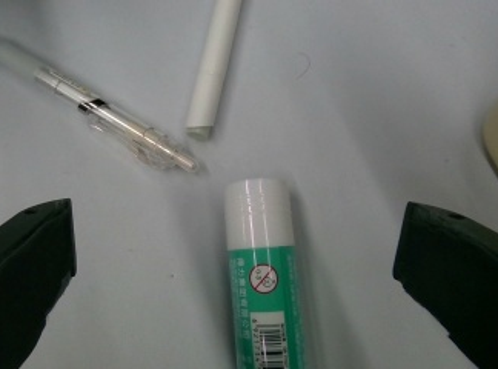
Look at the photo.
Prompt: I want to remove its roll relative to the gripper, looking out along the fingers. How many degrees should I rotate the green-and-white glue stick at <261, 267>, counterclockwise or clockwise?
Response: Turn it CW by 4°

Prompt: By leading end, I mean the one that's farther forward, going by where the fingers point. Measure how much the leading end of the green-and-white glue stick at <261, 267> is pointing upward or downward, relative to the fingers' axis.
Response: Up by 59°

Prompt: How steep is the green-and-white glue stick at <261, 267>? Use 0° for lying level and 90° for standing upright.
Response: 0°

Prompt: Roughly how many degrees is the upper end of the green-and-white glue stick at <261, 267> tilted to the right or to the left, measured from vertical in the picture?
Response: Left by 6°

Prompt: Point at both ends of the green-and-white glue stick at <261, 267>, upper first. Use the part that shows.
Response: <253, 178> and <271, 368>

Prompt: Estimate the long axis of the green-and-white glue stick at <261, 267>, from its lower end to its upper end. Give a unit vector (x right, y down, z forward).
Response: [-0.09, -0.97, 0.22]

